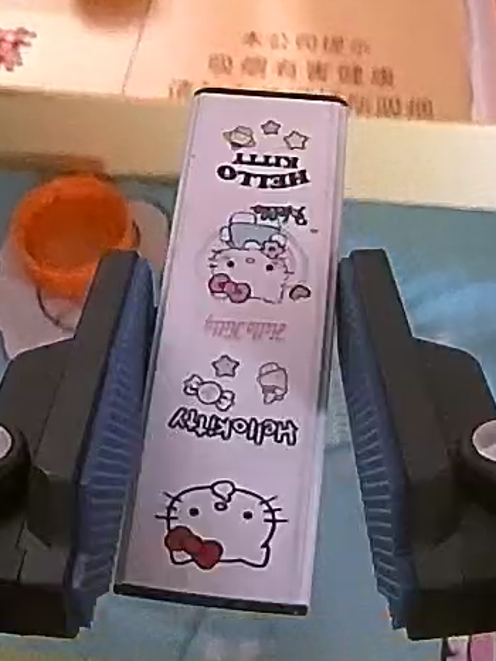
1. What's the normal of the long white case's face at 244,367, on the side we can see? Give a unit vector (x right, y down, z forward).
[-0.02, -0.31, -0.95]
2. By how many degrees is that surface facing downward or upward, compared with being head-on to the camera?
16 deg upward
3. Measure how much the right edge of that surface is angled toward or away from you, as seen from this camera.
2 deg toward me
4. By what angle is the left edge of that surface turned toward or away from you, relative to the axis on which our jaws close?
1 deg away from me
